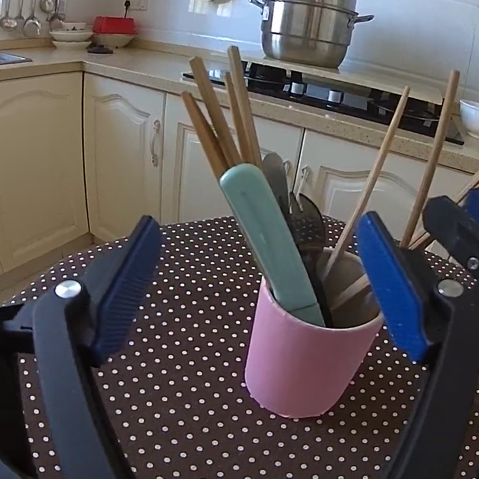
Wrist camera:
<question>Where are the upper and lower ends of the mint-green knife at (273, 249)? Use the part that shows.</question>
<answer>(234, 166) and (314, 331)</answer>
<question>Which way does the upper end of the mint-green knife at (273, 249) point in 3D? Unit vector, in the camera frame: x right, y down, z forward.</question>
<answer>(-0.41, -0.83, -0.38)</answer>
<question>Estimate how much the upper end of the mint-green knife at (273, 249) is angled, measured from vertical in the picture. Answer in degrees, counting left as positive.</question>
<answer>26</answer>
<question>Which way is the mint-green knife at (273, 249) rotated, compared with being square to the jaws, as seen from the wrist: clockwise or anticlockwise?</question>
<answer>anticlockwise</answer>
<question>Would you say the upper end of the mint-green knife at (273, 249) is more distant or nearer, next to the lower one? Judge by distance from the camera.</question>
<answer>nearer</answer>
